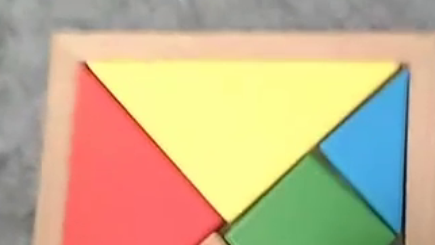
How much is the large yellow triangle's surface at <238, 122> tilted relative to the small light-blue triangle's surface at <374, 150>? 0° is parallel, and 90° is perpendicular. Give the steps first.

Normal (right, down, forward): (-0.27, -0.26, -0.93)
Other normal: (-0.23, -0.24, -0.94)
Result: 3 deg.

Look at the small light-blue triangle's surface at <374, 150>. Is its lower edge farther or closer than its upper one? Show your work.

Normal (right, down, forward): (-0.23, -0.24, -0.94)
Result: Closer.

